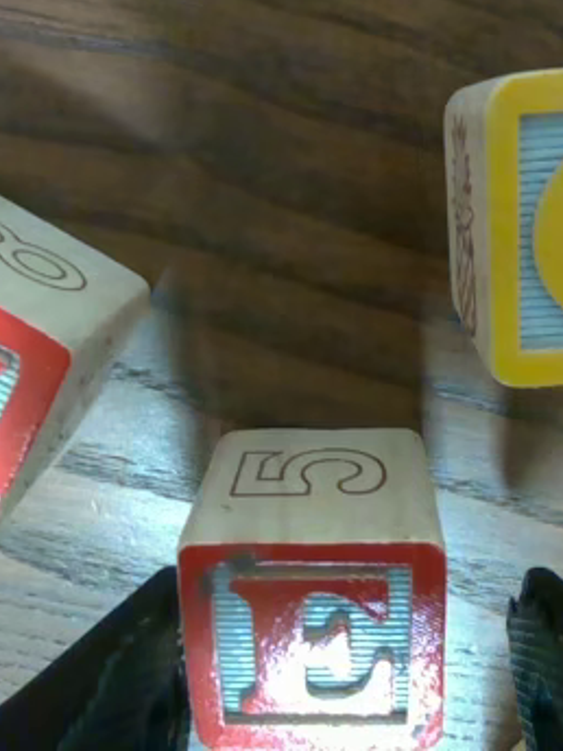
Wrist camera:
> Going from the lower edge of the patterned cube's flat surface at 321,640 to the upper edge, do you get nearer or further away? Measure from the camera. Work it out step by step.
Normal (right, down, forward): [-0.10, 0.32, -0.94]
Result: nearer
